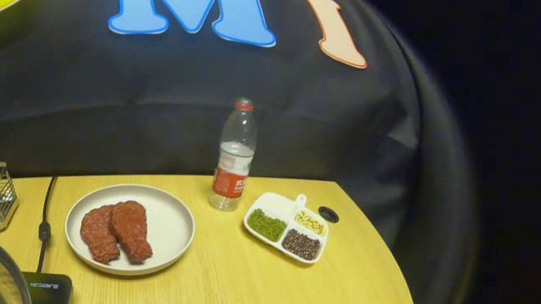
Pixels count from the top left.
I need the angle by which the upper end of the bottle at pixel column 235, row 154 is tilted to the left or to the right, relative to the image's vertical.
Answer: to the right by 11°
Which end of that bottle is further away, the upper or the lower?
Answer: the lower end
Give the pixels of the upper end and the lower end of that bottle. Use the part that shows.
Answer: column 243, row 97 and column 221, row 210
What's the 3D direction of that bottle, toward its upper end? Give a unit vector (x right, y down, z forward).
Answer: (0.25, -0.95, -0.16)
